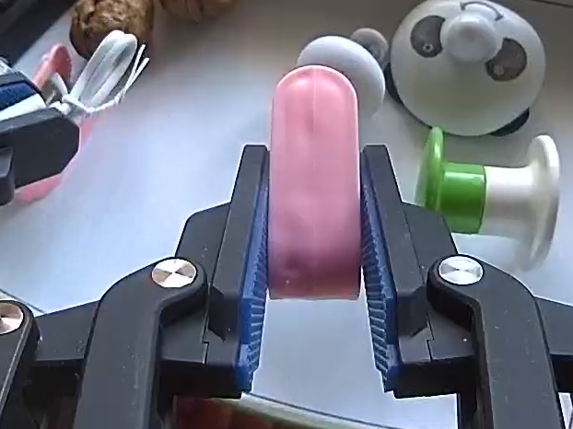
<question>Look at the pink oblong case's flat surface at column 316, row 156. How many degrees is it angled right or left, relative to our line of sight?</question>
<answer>Left by 4 degrees.</answer>
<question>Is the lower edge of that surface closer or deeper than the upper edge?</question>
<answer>Closer.</answer>
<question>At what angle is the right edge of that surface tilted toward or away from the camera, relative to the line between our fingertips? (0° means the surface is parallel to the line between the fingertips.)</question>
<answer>Toward by 5 degrees.</answer>
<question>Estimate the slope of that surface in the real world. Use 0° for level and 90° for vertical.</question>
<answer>7 degrees.</answer>
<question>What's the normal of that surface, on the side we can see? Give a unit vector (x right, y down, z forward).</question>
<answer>x=-0.11, y=-0.22, z=-0.97</answer>
